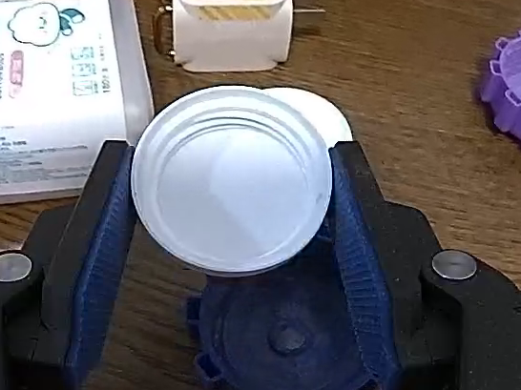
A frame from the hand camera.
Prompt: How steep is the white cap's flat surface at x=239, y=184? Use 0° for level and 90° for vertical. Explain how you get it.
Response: Normal (right, down, forward): (-0.01, -0.30, -0.95)
Up: (0.07, -0.56, -0.83)
Result: 17 degrees

